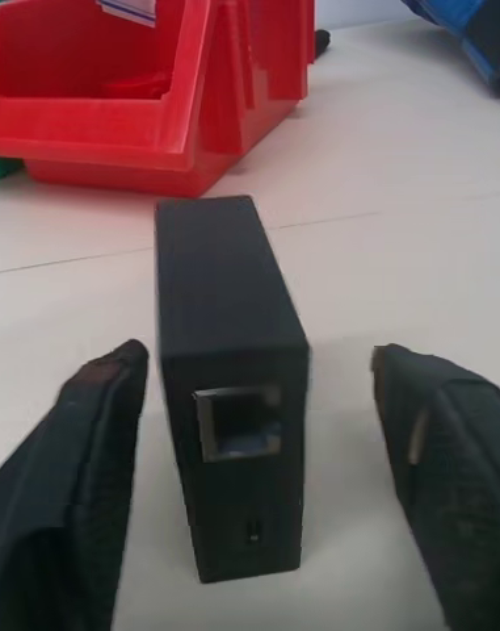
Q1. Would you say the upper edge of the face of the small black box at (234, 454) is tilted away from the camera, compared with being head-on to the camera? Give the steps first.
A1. Normal (right, down, forward): [0.16, 0.44, -0.88]
Result: No.

